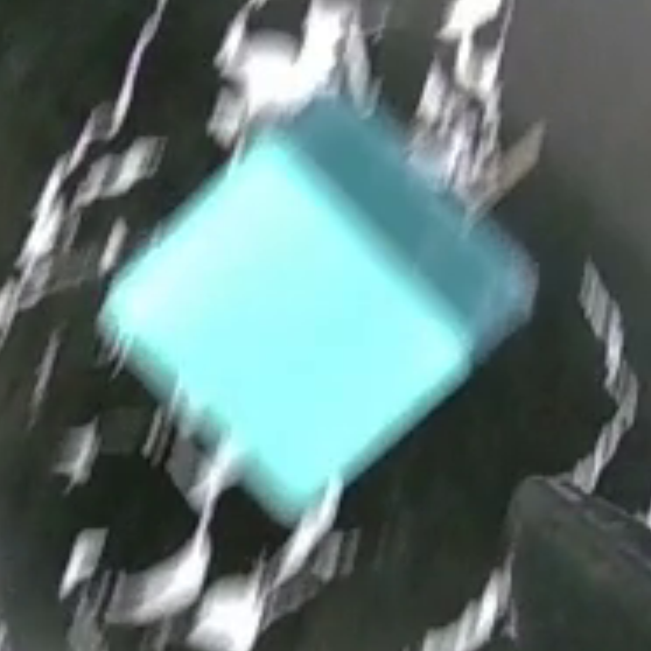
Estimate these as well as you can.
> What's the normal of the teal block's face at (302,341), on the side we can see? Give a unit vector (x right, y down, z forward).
x=0.03, y=0.20, z=-0.98
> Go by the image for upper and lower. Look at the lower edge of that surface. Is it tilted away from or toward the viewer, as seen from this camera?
away
